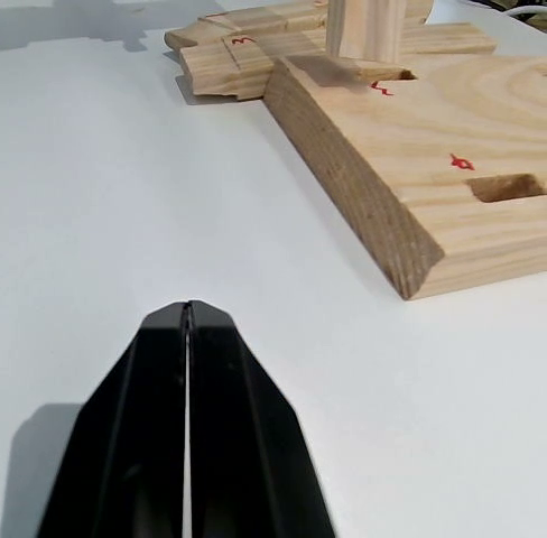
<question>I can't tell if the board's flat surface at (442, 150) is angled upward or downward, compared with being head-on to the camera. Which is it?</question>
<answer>up</answer>
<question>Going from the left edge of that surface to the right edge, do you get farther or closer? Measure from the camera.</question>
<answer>farther</answer>
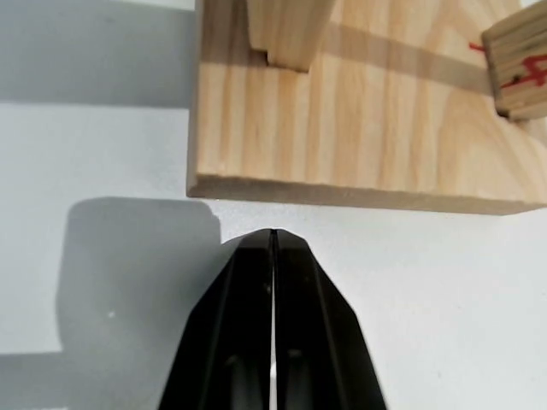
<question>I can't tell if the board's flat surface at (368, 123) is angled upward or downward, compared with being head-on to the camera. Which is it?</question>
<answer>up</answer>
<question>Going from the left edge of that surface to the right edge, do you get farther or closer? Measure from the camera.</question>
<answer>farther</answer>
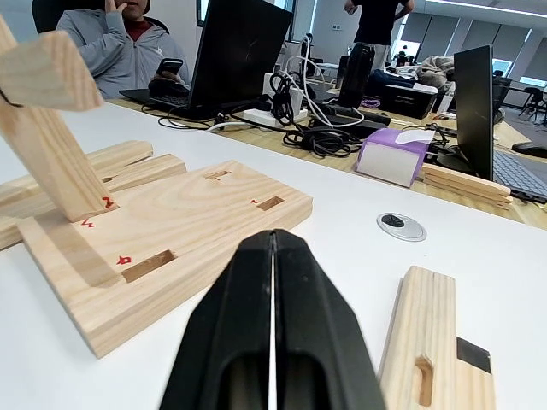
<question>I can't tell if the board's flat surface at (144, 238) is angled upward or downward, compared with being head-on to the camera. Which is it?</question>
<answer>up</answer>
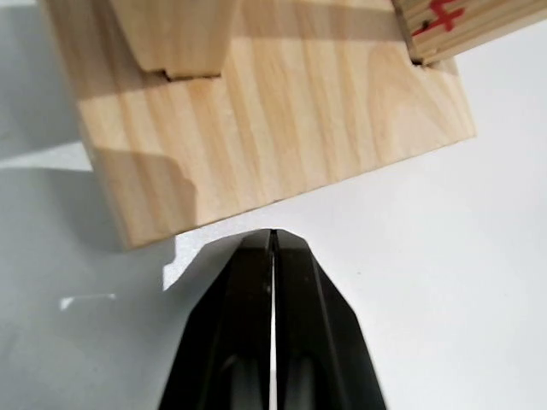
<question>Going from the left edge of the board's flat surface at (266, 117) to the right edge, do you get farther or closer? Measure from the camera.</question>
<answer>farther</answer>
